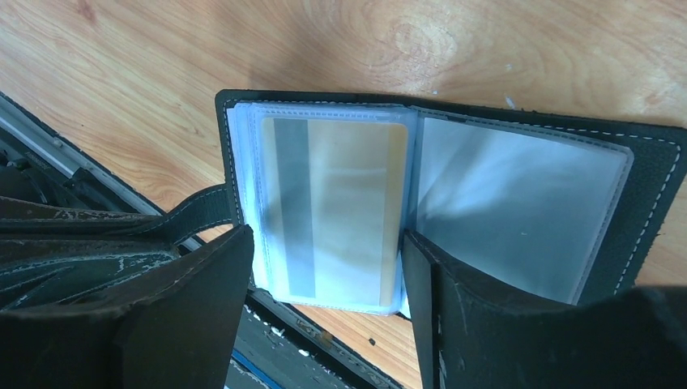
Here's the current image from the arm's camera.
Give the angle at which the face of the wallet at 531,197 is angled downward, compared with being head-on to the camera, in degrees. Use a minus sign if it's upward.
19
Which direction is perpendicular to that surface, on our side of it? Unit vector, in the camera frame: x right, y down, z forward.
[-0.46, 0.32, -0.83]
